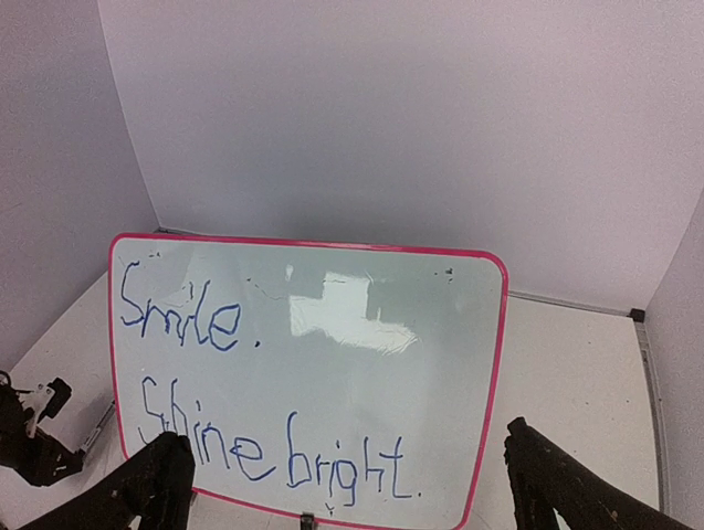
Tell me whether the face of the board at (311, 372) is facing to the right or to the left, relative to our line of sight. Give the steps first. Normal (right, down, forward): [-0.12, 0.03, -0.99]
Result: left
